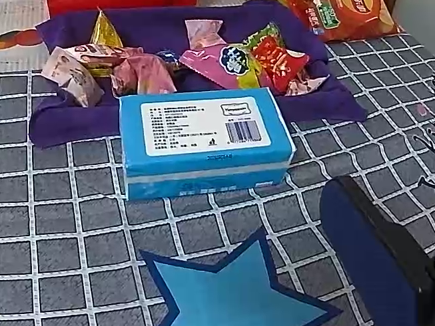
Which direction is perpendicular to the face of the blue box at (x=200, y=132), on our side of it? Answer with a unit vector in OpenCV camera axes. (0.14, -0.59, -0.80)
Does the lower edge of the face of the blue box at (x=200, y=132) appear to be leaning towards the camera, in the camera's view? yes
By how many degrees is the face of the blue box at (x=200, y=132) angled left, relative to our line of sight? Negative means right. -8
